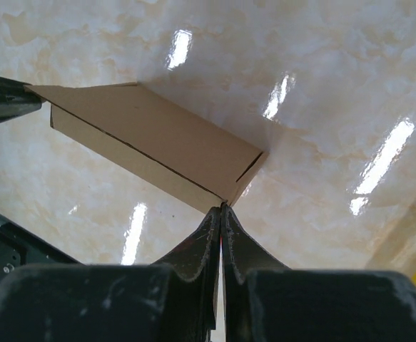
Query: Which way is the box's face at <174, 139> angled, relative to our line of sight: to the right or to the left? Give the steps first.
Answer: Normal (right, down, forward): x=0.35, y=-0.81, z=-0.47
Result: Right
